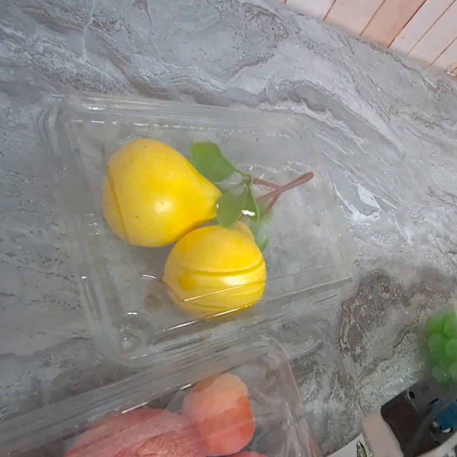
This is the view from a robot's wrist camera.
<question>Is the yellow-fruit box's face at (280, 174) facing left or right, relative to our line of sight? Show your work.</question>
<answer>Normal (right, down, forward): [0.39, -0.43, -0.82]
Result: right</answer>
